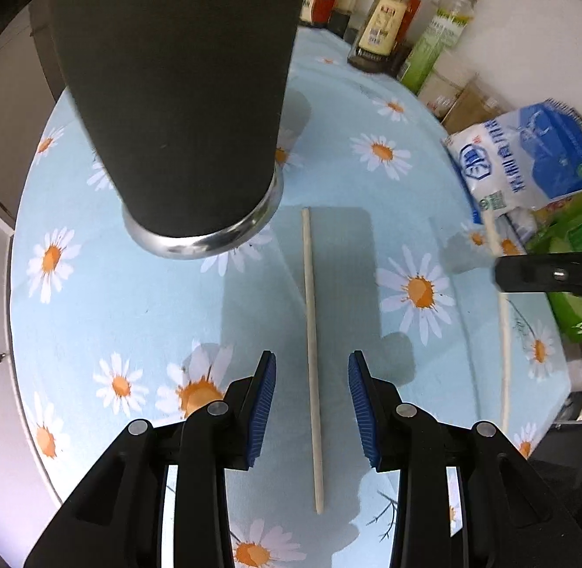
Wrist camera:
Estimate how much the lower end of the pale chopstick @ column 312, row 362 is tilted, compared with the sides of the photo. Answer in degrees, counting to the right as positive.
3
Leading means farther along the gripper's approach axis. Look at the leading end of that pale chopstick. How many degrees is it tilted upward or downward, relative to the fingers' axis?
57° up
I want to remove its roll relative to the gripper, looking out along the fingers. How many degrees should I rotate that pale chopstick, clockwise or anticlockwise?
Turn it 3° clockwise
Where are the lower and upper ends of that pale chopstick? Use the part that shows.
column 320, row 514 and column 306, row 207
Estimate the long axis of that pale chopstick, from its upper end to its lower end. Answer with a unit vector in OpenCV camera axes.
x=0.02, y=0.94, z=-0.33
